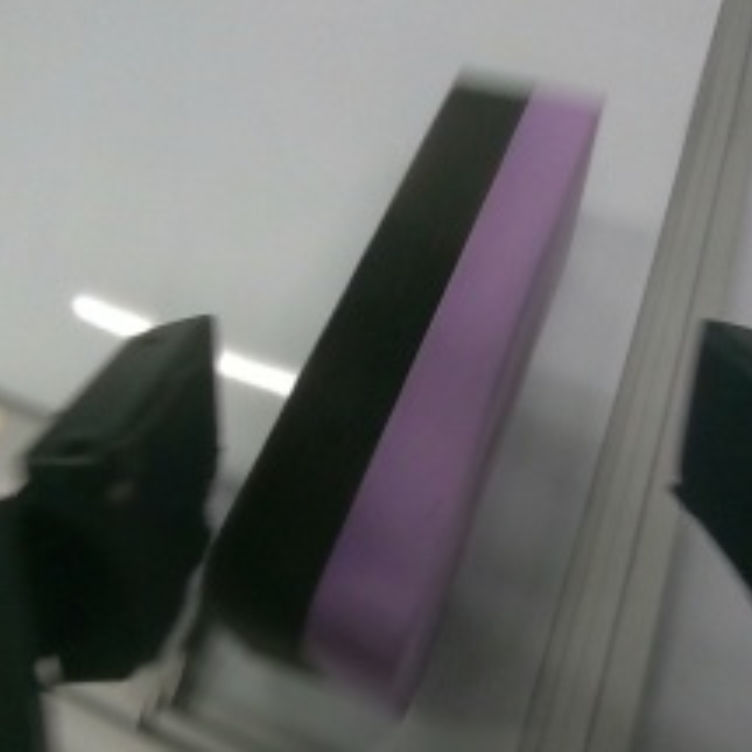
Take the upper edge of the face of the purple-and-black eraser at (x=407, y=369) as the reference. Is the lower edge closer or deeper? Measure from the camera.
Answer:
closer
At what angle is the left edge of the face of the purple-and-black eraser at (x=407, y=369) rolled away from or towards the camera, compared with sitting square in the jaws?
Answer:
away by 3°
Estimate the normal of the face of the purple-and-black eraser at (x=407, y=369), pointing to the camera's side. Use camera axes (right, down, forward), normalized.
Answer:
[-0.04, -0.48, -0.88]
